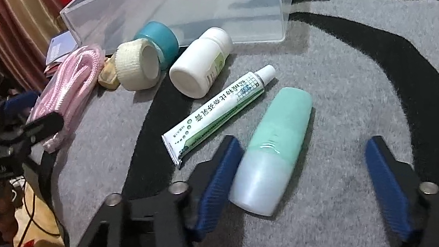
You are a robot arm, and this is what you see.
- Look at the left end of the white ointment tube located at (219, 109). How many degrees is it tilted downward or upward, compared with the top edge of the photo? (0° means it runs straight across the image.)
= Down by 37°.
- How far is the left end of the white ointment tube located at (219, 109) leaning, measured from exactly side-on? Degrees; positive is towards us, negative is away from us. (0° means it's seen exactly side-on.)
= 5
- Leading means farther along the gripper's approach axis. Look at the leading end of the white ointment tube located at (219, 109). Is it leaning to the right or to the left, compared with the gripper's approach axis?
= Right.
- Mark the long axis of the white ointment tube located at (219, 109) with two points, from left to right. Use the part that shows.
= (164, 151) and (274, 68)
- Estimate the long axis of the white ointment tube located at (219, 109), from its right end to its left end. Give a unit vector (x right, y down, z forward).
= x=-0.80, y=0.60, z=-0.05
